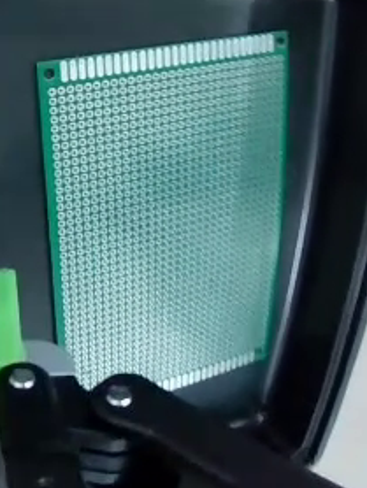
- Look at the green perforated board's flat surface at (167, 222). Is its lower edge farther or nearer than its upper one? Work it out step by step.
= Normal (right, down, forward): [0.44, 0.43, -0.79]
Result: Farther.
